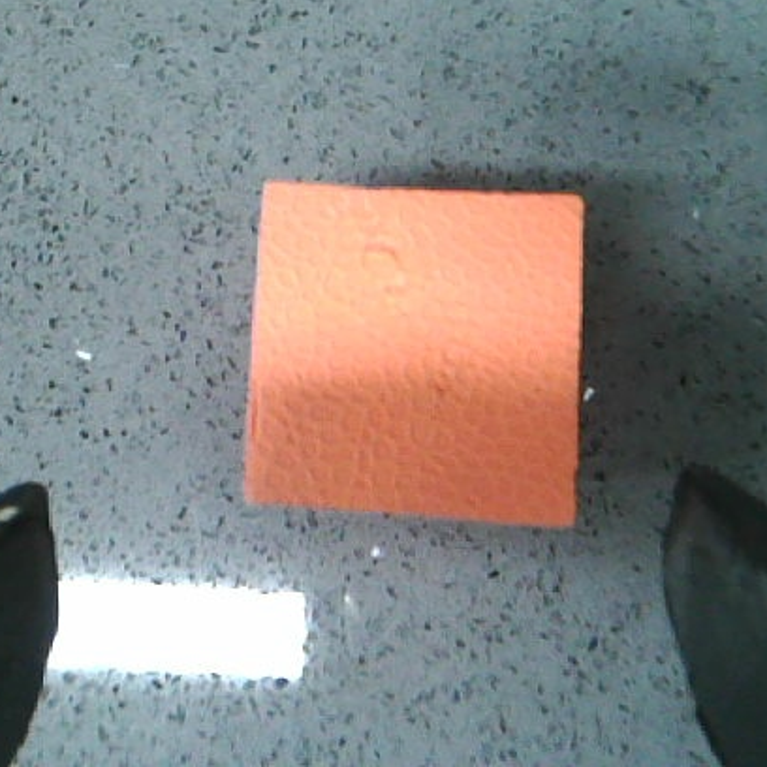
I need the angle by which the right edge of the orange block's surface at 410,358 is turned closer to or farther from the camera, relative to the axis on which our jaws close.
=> 0 degrees
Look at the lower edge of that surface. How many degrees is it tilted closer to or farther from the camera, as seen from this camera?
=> 4 degrees closer
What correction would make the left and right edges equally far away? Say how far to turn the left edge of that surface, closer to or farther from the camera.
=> turn it 2 degrees farther from the camera
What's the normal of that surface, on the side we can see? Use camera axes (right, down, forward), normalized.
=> x=0.01, y=-0.04, z=-1.00
